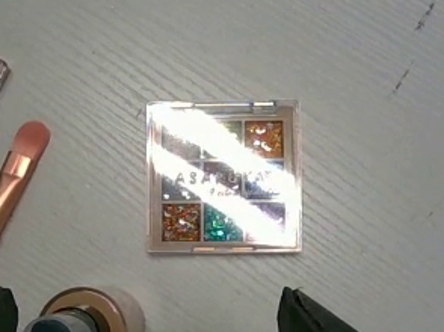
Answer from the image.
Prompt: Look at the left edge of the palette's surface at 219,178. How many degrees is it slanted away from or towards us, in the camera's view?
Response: towards by 1°

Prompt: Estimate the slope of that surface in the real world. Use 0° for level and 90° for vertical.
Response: 1°

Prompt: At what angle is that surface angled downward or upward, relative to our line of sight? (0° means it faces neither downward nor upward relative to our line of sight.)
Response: up by 9°

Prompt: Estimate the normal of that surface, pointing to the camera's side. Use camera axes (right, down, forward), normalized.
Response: (0.01, -0.19, -0.98)

